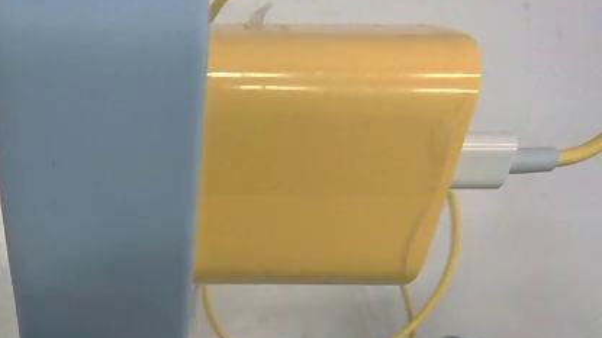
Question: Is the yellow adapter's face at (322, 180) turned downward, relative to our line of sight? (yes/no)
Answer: yes

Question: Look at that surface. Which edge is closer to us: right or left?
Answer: the left edge

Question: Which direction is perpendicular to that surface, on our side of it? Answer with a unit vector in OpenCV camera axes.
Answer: [0.23, 0.28, -0.93]

